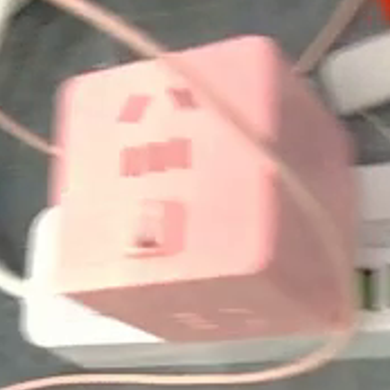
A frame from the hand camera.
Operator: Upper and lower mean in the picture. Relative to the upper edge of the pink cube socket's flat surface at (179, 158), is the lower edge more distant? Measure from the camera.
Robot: no
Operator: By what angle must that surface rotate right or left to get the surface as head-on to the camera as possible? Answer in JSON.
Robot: {"turn": "right", "degrees": 29}
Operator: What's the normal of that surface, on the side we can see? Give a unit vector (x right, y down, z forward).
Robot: [-0.43, -0.35, -0.83]
